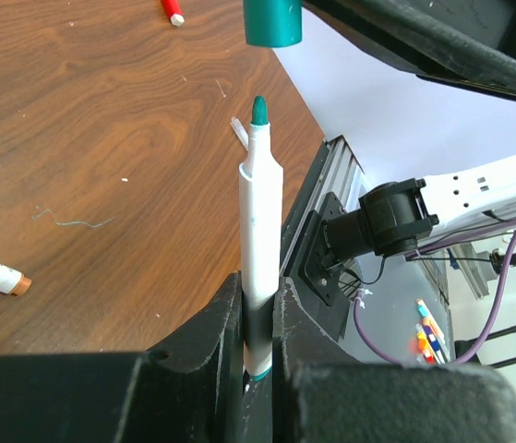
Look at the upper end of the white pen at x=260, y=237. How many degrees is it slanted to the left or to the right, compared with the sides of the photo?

to the right by 1°

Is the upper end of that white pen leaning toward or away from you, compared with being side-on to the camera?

toward me

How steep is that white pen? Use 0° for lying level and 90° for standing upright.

34°

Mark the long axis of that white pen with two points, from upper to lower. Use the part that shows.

x=262, y=97 and x=258, y=380

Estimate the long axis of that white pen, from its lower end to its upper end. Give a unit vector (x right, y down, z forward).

x=0.01, y=-0.90, z=-0.43

